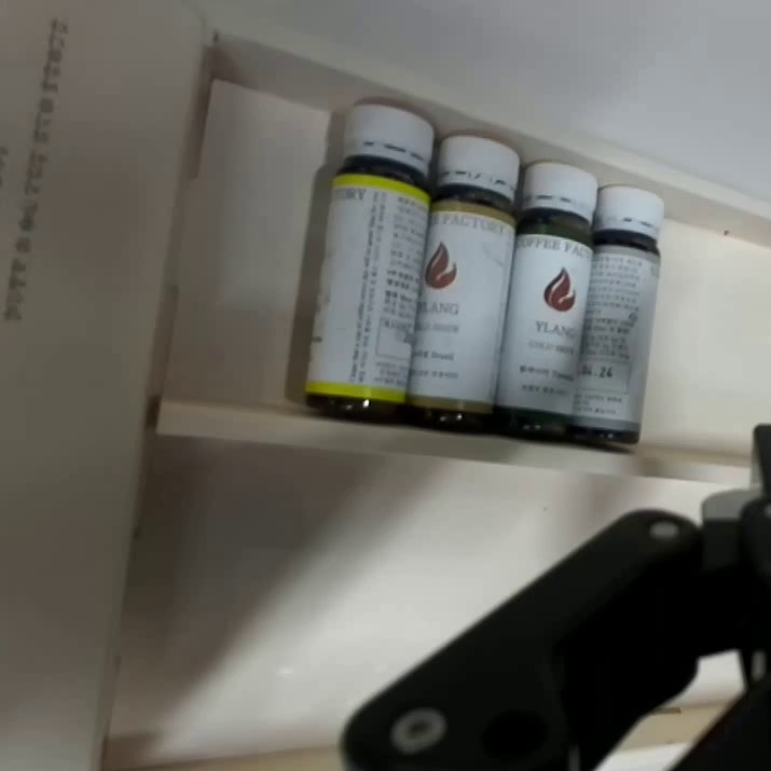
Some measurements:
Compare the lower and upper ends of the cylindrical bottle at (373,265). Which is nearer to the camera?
The lower end.
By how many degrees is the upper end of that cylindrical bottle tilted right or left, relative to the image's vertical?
8 degrees right.
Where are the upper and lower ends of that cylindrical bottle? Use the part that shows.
(396,108) and (351,417)
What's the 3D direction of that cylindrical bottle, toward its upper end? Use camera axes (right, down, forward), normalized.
[0.13, -0.98, 0.14]
